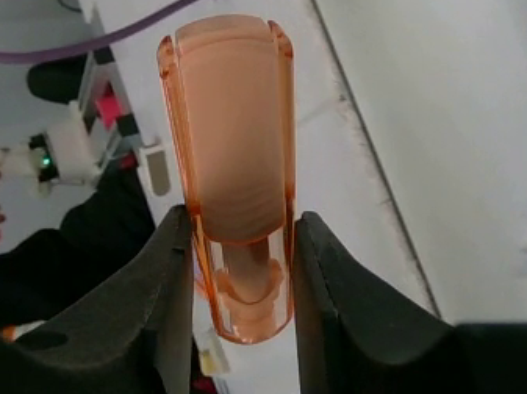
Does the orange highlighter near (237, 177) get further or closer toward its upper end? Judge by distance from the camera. Closer
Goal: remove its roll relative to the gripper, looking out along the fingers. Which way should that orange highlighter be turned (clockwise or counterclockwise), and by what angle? Turn it 2° CW
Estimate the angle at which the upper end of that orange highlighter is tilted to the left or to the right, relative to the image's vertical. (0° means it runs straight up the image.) 3° left
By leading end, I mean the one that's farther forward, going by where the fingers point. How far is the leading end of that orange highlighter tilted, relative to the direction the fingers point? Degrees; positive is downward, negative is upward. -64
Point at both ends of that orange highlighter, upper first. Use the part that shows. (227, 15) and (247, 343)
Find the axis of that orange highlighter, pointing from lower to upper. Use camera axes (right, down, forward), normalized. [-0.04, -0.87, -0.48]
